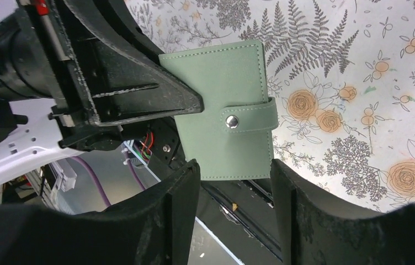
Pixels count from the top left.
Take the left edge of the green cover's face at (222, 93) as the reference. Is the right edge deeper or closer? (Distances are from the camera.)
Closer
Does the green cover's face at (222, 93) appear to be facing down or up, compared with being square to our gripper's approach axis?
Up
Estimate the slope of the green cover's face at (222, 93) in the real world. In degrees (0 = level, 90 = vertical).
24 degrees
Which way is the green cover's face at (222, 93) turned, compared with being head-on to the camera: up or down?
Down
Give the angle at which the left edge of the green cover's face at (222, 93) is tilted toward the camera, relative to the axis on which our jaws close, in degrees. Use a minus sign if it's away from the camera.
-11
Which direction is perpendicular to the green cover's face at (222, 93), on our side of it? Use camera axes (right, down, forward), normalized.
(-0.30, 0.35, -0.89)
